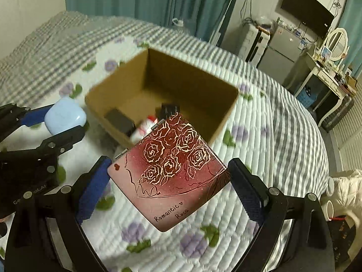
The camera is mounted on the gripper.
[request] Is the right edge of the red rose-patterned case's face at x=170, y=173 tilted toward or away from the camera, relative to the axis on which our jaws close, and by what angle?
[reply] 1° away from the camera
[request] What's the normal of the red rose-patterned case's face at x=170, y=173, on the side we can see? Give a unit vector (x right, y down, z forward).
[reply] [0.08, -0.16, -0.98]
